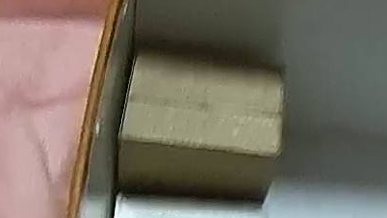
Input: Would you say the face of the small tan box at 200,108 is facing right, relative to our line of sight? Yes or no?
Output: Yes.
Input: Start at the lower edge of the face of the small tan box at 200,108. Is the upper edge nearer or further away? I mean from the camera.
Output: Further away.
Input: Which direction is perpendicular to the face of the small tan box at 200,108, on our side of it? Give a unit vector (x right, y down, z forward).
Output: (0.13, -0.59, -0.80)
